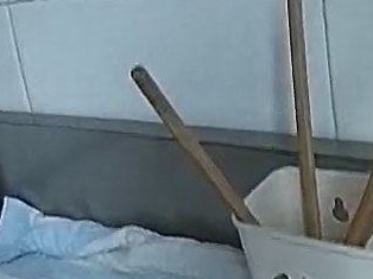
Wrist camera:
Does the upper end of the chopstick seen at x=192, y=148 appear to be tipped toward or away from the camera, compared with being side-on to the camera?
toward

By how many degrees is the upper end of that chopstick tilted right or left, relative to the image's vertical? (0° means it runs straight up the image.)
left by 37 degrees

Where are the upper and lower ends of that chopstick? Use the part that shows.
x=133, y=67 and x=253, y=227

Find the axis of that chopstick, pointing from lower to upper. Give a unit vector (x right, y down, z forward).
[-0.54, -0.71, -0.46]

